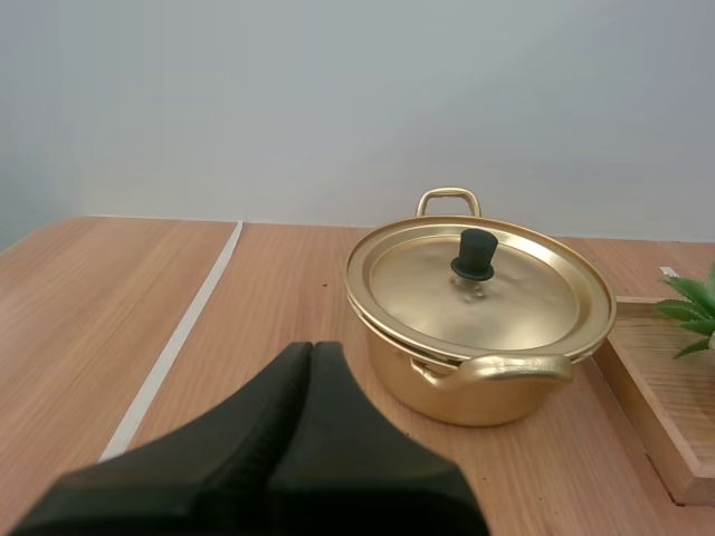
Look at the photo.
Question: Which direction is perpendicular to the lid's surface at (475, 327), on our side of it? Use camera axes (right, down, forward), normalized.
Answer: x=0.02, y=-0.84, z=-0.54

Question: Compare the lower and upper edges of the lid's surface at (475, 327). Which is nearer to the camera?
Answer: the lower edge

